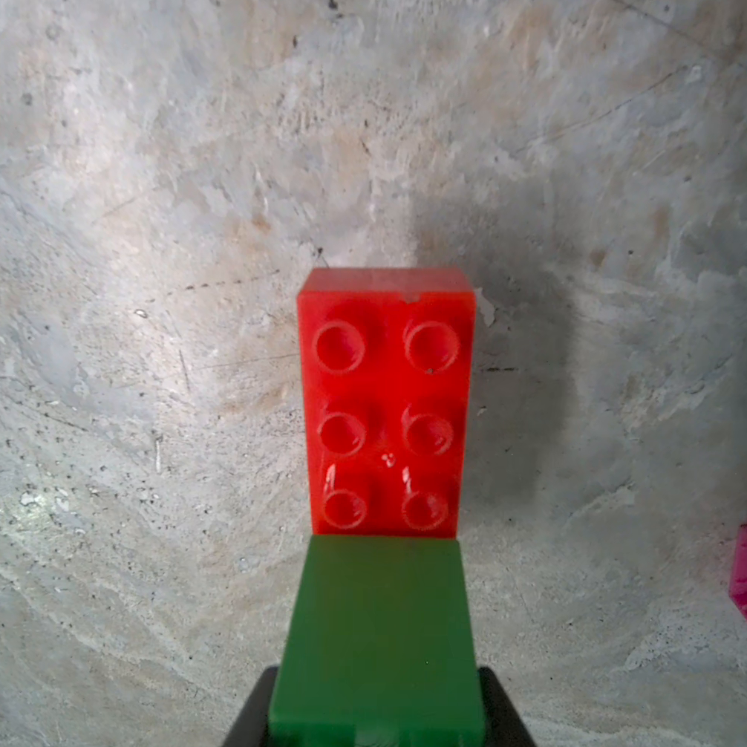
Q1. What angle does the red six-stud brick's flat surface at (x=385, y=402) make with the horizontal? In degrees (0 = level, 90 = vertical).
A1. 7°.

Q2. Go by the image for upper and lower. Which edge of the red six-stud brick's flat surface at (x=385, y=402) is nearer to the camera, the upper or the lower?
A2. Upper.

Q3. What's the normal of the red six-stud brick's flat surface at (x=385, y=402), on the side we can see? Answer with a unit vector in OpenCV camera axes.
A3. [-0.01, 0.28, -0.96]

